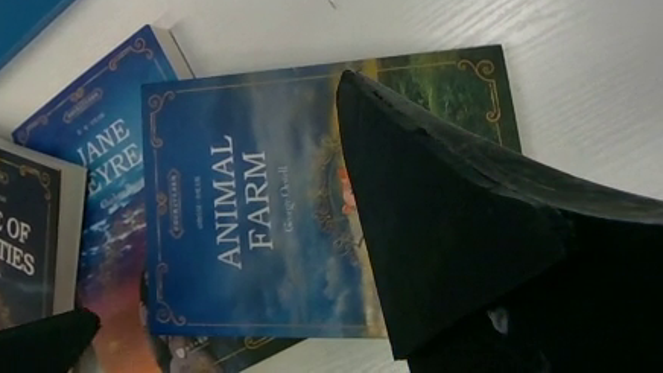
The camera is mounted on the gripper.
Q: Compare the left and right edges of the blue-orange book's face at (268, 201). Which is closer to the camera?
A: Right
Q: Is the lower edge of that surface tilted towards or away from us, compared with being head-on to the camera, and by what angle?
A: 3 degrees away
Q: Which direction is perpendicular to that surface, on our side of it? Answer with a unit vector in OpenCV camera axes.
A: (-0.14, 0.03, -0.99)
